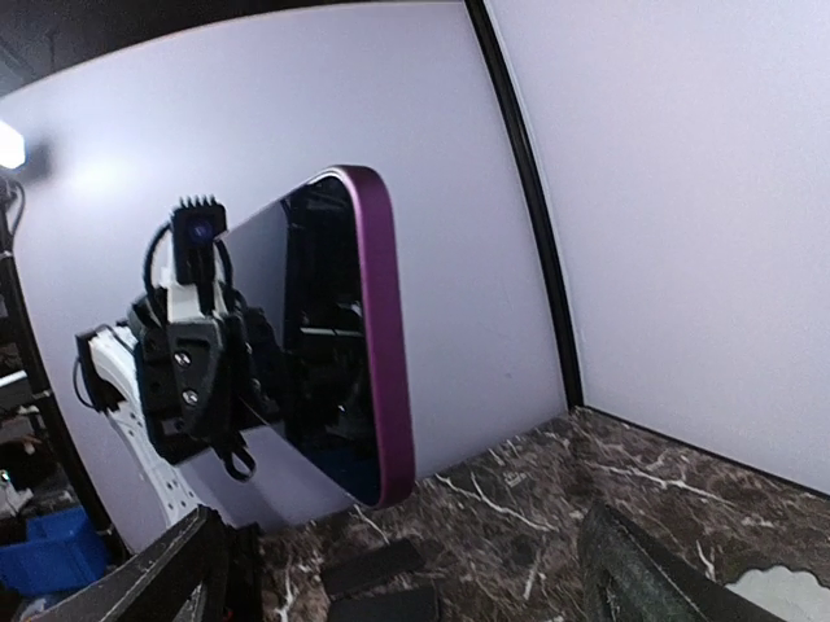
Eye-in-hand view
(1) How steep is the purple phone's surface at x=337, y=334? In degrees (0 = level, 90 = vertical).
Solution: 79°
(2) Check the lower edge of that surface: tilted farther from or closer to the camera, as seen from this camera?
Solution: farther
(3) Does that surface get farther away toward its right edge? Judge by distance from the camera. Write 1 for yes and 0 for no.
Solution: 0
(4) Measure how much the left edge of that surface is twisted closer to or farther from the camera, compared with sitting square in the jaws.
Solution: farther by 56°
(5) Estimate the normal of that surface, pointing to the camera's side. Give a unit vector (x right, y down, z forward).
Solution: [-0.82, 0.10, -0.56]
